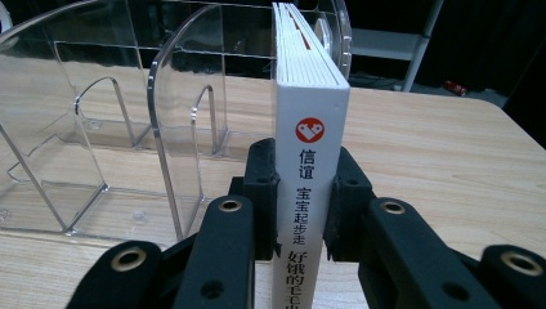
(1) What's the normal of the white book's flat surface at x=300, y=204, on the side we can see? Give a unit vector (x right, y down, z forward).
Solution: [0.00, 0.47, -0.88]
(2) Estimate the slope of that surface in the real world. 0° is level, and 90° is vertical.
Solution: 79 degrees
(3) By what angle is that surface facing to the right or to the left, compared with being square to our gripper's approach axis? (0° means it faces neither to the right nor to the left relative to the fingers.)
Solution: 0 degrees
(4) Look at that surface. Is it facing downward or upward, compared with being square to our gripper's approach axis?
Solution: Downward
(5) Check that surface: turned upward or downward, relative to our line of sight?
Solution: Downward
